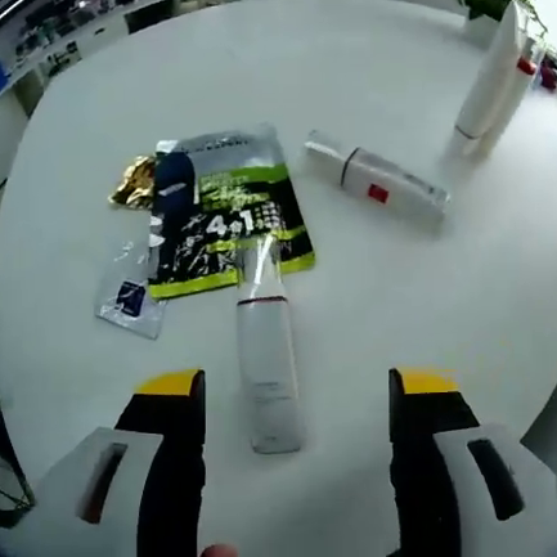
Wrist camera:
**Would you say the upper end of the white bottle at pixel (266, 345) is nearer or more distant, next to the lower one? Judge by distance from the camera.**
more distant

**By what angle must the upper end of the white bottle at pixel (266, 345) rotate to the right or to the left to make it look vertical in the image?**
turn it right by 5°

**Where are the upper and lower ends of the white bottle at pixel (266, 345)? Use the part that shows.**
(258, 236) and (277, 452)

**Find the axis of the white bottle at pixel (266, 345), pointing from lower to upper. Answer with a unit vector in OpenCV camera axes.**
[-0.09, -0.93, 0.36]

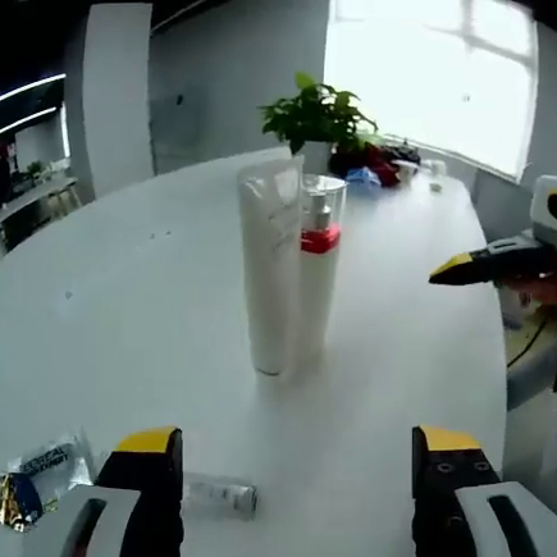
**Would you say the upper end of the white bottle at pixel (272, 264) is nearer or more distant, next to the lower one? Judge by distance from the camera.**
nearer

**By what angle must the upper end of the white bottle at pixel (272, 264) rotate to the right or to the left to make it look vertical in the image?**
0°

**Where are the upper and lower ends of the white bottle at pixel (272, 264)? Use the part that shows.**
(273, 156) and (273, 374)

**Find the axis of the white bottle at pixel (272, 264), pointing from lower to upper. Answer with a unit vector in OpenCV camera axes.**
[0.01, -0.84, -0.54]

